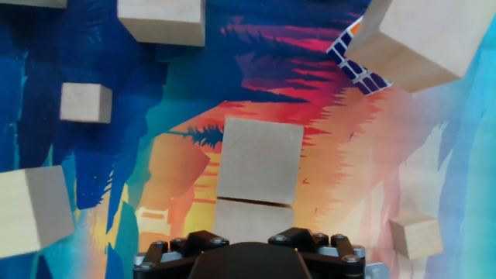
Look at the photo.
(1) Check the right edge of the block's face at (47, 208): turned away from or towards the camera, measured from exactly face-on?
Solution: Away.
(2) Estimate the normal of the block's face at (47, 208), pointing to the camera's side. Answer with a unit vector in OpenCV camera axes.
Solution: (0.98, -0.19, 0.06)
